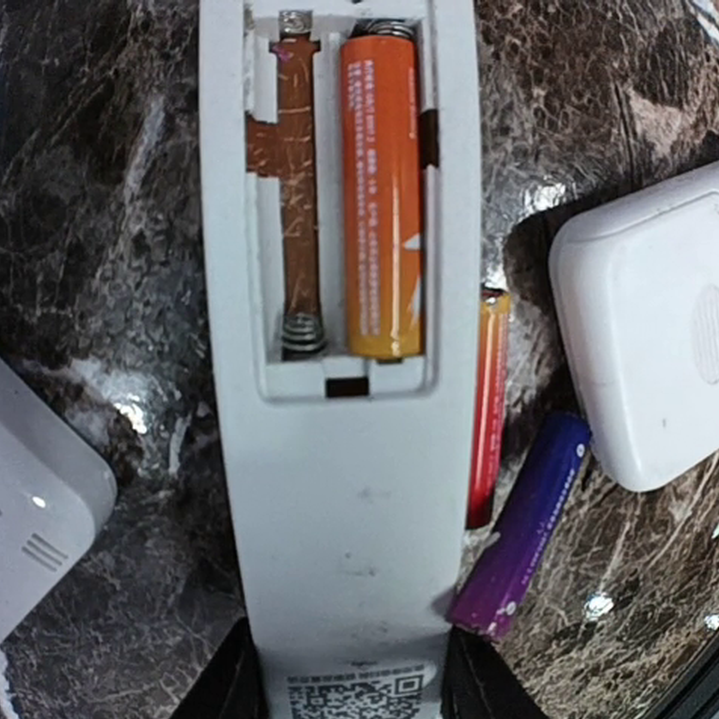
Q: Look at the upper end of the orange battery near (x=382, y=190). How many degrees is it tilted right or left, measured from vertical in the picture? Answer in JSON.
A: {"direction": "none", "degrees": 0}
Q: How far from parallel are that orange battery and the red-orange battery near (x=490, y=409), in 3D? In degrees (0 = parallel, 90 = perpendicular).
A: 4 degrees
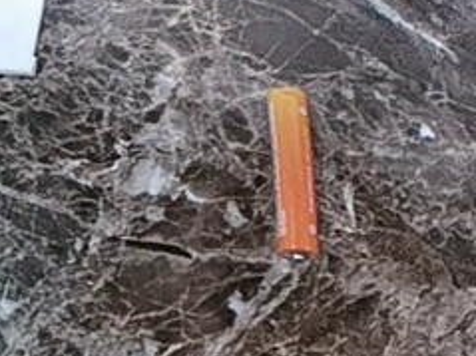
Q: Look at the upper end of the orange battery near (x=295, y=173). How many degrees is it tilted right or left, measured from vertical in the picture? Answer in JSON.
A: {"direction": "left", "degrees": 4}
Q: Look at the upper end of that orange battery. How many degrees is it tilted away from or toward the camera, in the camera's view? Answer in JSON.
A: {"direction": "away", "degrees": 24}
